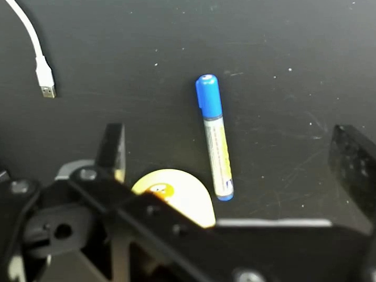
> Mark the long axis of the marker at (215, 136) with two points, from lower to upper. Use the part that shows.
(226, 200) and (204, 74)
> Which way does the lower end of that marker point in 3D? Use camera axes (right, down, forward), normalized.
[0.17, 0.86, 0.48]
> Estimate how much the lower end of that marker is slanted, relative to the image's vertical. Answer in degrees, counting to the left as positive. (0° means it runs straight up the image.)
-10
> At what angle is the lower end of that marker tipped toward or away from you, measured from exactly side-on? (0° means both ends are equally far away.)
30 degrees away
